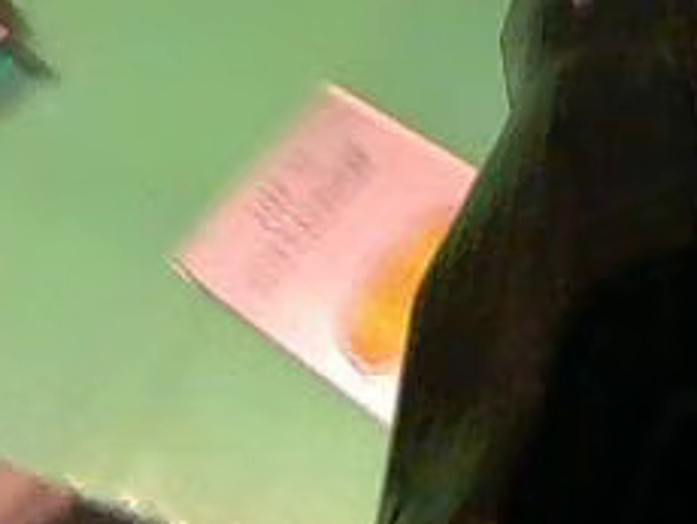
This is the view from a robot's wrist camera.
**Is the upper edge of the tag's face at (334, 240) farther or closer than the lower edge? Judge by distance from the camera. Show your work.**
Normal (right, down, forward): (-0.18, -0.38, -0.91)
Result: farther

